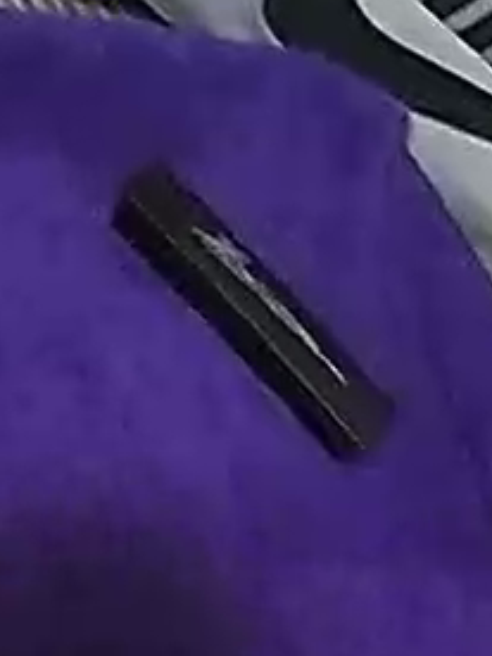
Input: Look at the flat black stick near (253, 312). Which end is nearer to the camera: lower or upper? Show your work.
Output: Ends: upper (125, 183); lower (375, 446)
Axis, lower to upper (right, down, forward): (-0.70, -0.70, 0.14)
Result: The lower end
